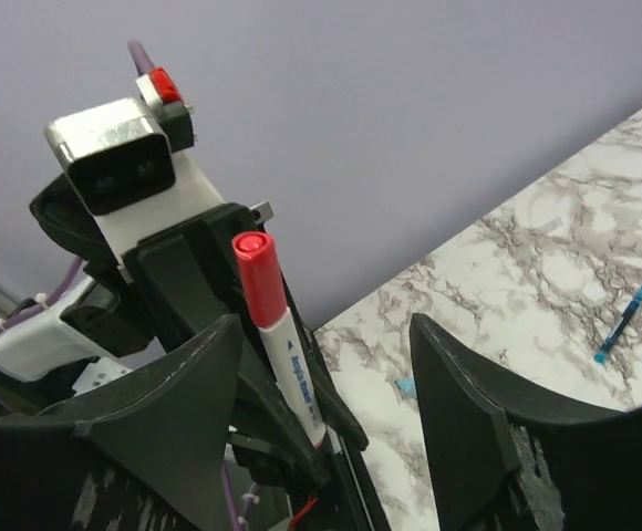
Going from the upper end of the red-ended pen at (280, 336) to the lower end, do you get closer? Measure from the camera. No
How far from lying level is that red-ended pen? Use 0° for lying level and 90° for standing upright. 68°
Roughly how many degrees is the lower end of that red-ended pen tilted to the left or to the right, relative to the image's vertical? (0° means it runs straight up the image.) To the right by 19°
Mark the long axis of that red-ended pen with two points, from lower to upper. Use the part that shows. (318, 445) and (244, 232)
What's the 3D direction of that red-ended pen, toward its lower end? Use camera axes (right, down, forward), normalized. [0.15, 0.73, 0.66]
